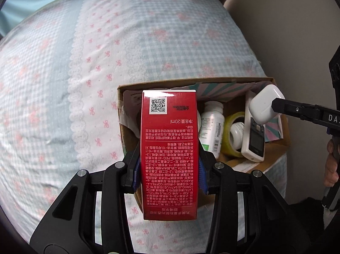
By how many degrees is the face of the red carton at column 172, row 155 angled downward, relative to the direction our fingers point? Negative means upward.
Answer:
-29
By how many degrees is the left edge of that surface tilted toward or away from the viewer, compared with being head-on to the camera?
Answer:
3 deg toward
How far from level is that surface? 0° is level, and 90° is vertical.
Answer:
10 deg
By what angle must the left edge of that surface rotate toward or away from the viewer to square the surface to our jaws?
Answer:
Turn it 2 deg away from the viewer
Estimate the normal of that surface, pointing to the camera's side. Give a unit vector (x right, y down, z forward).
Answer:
(0.04, -0.09, -1.00)
